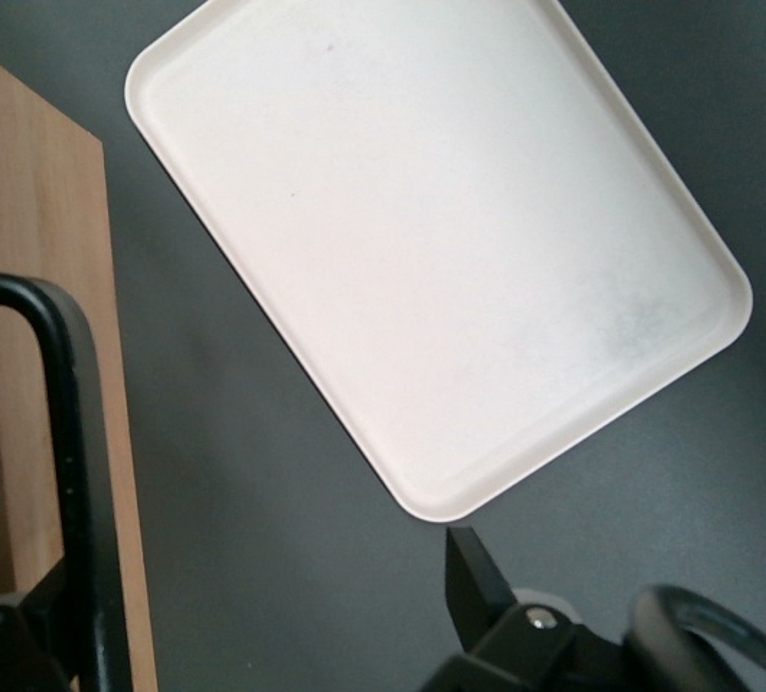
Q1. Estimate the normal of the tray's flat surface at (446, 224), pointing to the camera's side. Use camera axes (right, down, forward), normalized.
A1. (0.06, 0.06, -1.00)

